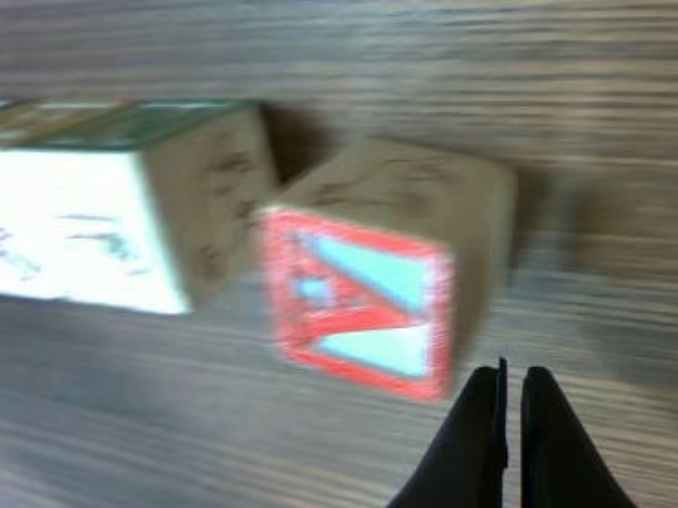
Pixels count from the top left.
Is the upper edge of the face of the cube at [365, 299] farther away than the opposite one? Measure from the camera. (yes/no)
No

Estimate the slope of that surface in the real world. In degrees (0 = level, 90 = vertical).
4 degrees

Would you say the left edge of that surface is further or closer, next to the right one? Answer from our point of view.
Further

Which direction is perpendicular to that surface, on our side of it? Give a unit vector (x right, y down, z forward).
x=-0.50, y=0.44, z=-0.74

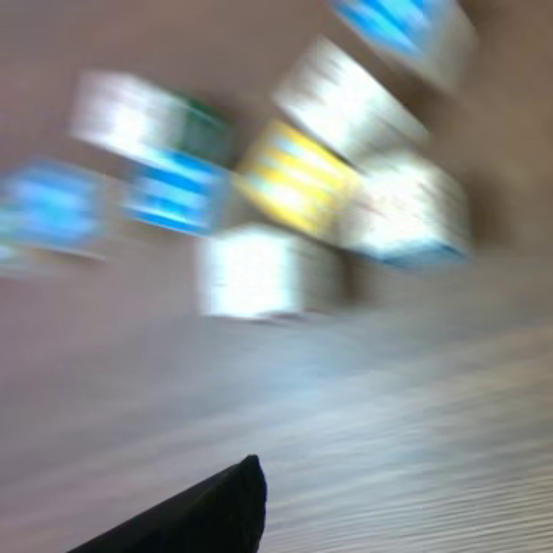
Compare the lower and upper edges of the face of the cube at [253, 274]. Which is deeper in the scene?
Upper

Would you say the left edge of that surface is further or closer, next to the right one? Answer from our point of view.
Further

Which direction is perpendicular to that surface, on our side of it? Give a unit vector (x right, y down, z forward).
x=-0.62, y=-0.15, z=-0.77

